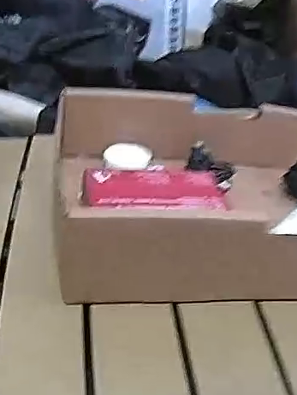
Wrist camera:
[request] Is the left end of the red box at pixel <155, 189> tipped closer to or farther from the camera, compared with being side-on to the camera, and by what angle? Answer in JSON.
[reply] {"direction": "closer", "degrees": 14}
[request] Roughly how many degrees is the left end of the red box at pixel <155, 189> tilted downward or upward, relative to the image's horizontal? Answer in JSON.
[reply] {"direction": "up", "degrees": 2}
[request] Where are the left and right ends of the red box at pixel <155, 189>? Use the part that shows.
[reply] <82, 188> and <227, 192>
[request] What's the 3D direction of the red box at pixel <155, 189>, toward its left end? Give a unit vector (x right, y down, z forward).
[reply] x=-0.97, y=-0.03, z=-0.22
